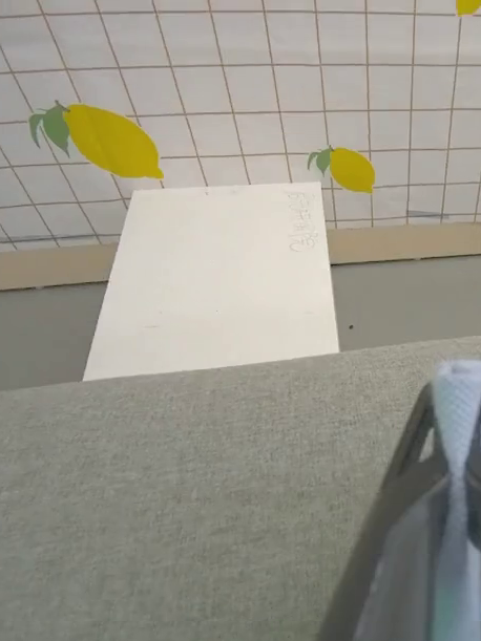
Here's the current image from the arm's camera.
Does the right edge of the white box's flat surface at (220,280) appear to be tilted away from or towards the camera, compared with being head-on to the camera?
Towards.
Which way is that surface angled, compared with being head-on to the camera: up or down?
Up.
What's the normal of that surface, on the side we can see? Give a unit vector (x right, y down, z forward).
(-0.21, -0.67, -0.71)
